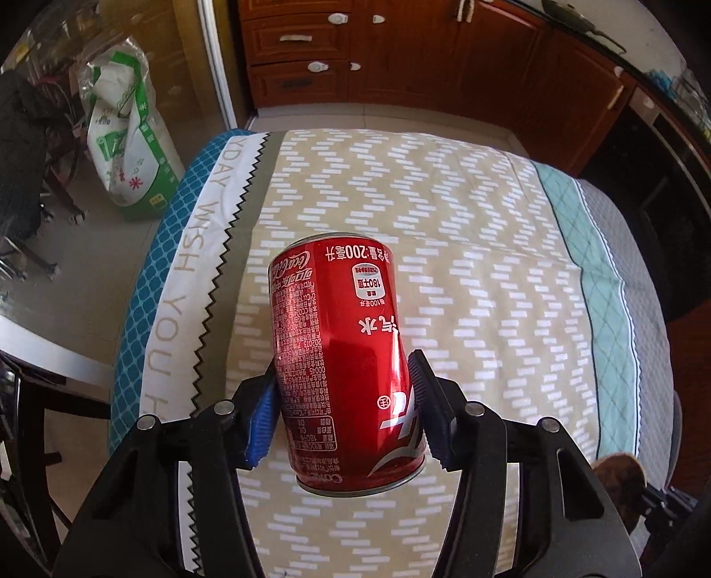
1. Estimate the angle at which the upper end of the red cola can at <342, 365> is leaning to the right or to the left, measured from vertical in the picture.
9 degrees left
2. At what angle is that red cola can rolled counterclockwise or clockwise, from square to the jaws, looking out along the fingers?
11 degrees CCW
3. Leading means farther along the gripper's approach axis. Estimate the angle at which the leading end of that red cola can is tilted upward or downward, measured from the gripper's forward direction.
58 degrees up
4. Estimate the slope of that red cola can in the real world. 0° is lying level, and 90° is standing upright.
7 degrees
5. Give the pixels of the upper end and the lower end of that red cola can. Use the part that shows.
<322, 234> and <365, 495>
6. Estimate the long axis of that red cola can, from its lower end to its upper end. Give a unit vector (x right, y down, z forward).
[-0.17, -0.95, 0.28]
